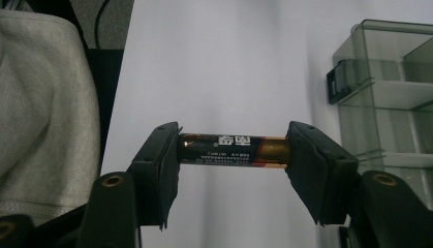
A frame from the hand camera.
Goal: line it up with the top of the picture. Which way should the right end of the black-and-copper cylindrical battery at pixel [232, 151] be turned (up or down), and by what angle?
Turn it up by 3 degrees.
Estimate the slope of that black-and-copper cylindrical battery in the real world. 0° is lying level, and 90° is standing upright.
4 degrees.
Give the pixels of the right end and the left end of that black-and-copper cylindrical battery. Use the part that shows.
[288, 155] and [177, 148]
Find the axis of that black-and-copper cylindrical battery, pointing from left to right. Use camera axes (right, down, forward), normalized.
x=1.00, y=0.05, z=-0.03
